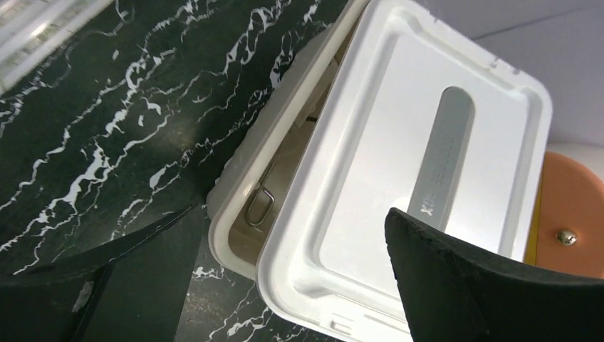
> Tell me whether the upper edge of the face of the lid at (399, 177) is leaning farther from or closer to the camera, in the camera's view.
Farther.
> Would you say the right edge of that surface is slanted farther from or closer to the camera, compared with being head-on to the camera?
Farther.
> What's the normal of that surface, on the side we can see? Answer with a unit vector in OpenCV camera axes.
x=0.30, y=-0.16, z=-0.94
